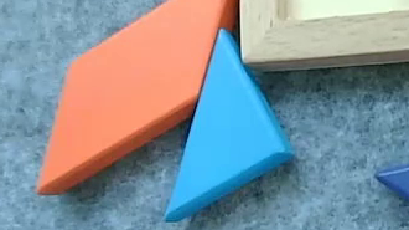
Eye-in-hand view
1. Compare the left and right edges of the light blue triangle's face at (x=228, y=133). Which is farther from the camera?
left
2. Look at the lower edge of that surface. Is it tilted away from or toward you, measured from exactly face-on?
toward
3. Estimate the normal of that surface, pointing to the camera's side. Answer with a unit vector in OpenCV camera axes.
x=-0.44, y=-0.18, z=-0.88
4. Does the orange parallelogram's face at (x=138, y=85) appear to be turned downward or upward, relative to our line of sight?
up
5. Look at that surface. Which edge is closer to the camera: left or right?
right
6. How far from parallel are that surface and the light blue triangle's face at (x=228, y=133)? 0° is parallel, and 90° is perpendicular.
1°
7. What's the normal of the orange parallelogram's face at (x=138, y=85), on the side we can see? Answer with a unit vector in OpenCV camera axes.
x=-0.44, y=-0.19, z=-0.88
